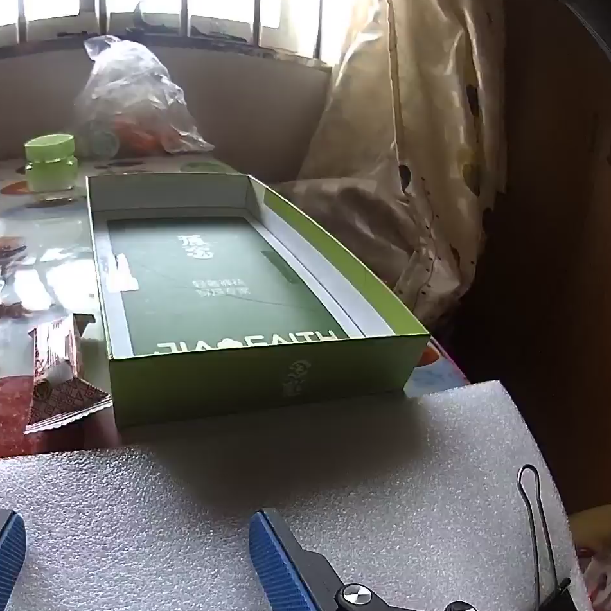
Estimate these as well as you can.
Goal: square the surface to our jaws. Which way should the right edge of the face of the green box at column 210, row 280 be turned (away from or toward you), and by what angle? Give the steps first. Normal (right, down, forward): (0.25, -0.83, -0.50)
Line between the fingertips: (0.91, 0.06, 0.42)
Result: turn it away from me by 2°
